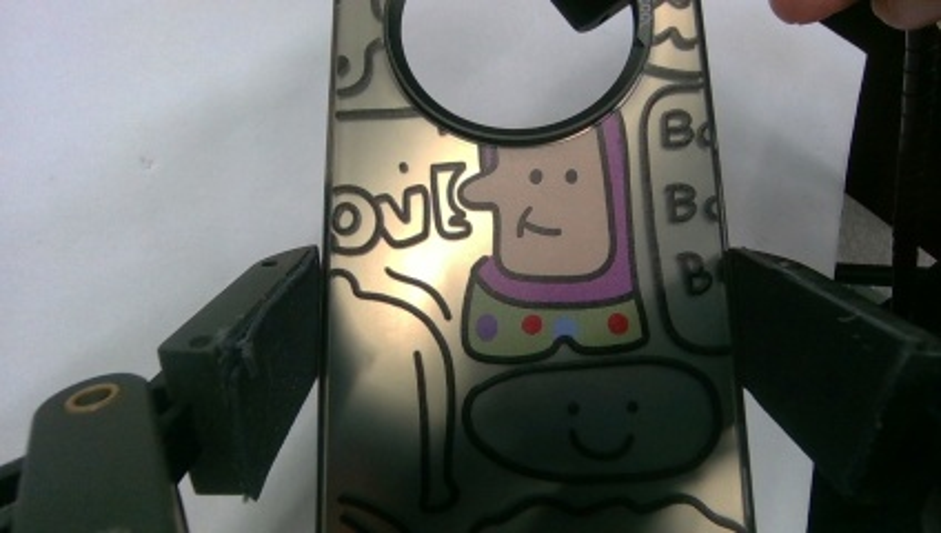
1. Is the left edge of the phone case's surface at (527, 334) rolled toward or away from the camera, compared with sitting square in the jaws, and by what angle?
away by 1 degree
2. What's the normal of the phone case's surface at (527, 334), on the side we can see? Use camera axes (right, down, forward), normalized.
(-0.02, -0.14, -0.99)
